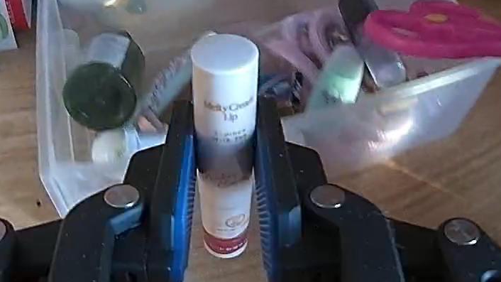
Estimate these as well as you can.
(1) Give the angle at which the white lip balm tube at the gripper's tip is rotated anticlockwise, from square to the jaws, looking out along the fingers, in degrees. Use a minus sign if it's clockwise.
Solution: 1
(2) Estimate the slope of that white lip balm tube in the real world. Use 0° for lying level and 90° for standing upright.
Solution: 80°.
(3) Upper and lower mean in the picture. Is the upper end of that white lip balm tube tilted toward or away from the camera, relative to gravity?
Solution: Away.
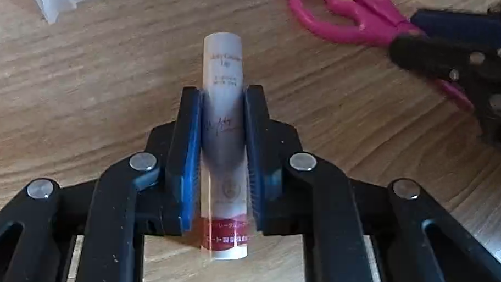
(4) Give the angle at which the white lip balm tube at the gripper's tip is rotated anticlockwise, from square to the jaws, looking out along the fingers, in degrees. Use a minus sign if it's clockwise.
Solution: -1
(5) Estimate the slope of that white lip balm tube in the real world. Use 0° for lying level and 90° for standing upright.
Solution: 15°.
